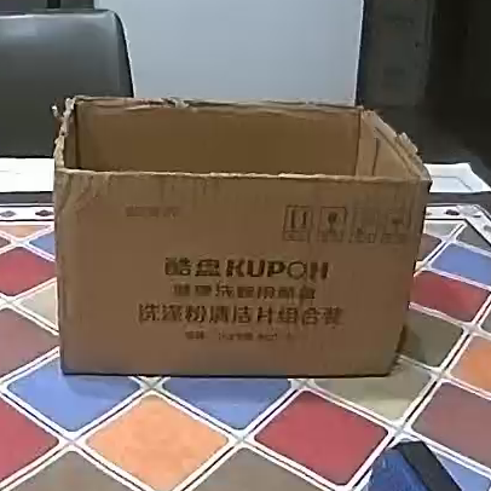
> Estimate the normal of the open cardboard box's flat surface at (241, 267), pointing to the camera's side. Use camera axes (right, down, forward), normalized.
(0.12, 0.48, -0.87)
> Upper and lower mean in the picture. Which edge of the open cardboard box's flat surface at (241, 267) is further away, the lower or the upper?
The lower edge
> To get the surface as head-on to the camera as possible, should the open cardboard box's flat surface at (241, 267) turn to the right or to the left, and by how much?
Turn it 7 degrees to the left
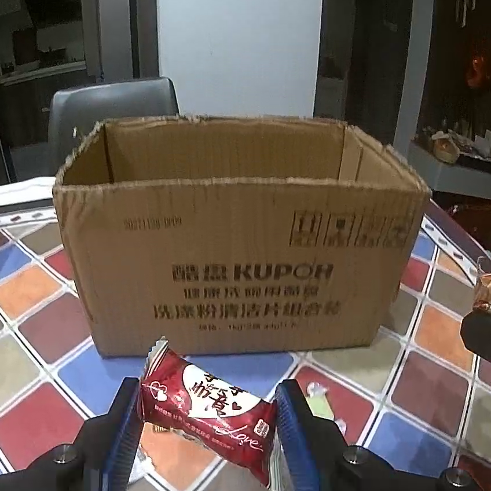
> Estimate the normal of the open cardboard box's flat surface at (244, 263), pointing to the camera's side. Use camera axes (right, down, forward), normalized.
(0.11, 0.58, -0.81)
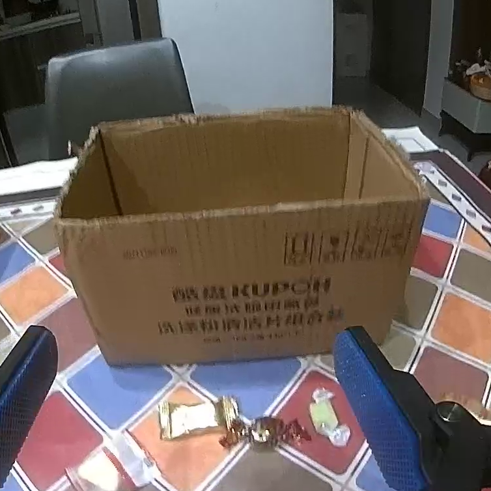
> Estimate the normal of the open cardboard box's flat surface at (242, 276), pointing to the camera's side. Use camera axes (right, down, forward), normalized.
(0.08, 0.65, -0.75)
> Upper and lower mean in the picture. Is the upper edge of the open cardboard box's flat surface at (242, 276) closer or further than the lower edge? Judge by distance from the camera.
Closer
